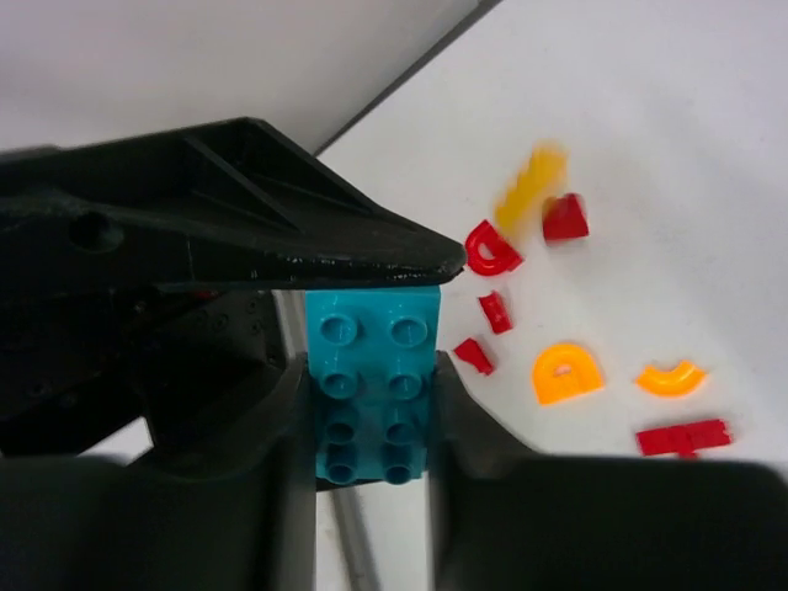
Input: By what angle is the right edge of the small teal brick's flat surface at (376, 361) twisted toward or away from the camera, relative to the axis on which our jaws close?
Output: away from the camera by 2 degrees
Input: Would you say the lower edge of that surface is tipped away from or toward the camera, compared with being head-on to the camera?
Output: away from the camera
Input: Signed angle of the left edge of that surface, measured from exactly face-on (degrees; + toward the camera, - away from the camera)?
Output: 0
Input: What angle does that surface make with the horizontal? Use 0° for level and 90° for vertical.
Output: 54 degrees
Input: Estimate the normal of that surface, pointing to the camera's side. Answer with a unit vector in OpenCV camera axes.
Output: x=0.03, y=0.37, z=-0.93
